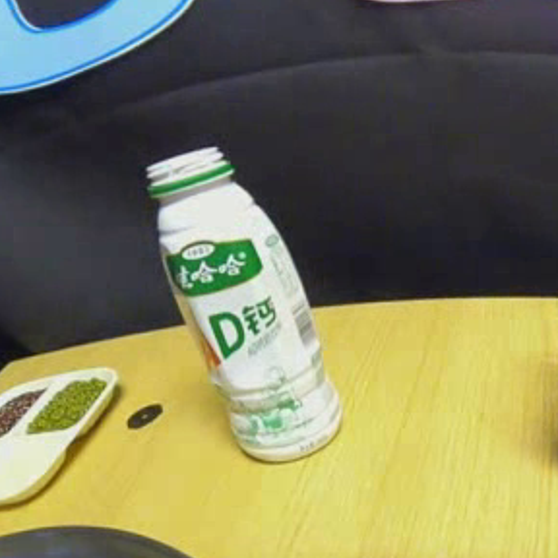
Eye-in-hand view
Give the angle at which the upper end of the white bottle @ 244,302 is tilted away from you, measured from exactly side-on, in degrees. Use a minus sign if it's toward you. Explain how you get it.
Ends: upper 188,152; lower 300,456
Axis, lower to upper (right, down, forward): (-0.28, -0.95, -0.14)
Result: -10
